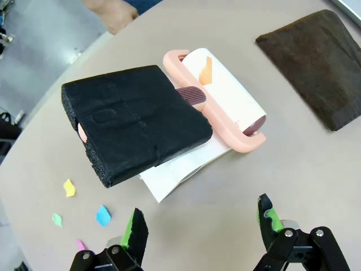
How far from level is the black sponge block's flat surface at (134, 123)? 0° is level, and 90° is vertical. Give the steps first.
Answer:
Normal (right, down, forward): x=0.39, y=-0.49, z=-0.78
Up: x=-0.18, y=-0.19, z=-0.97
Result: 39°.
